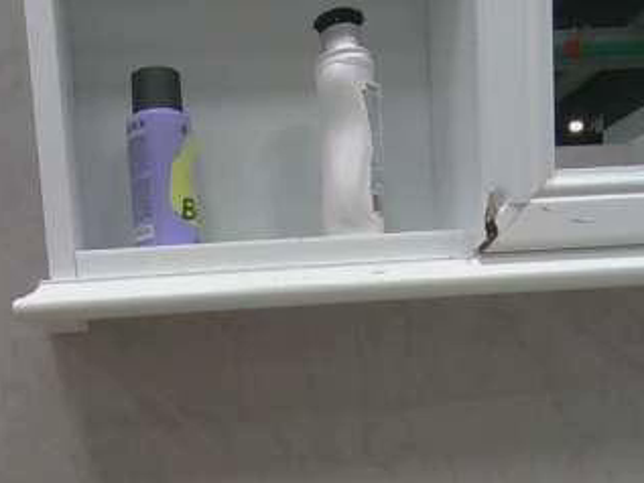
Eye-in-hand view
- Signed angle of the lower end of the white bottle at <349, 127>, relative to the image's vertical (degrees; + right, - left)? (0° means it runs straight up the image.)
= 3
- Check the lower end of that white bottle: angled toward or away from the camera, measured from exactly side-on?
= toward
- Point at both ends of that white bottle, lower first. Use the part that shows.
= <354, 235> and <342, 7>
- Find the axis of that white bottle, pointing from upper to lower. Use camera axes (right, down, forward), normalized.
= [0.07, 0.97, -0.23]
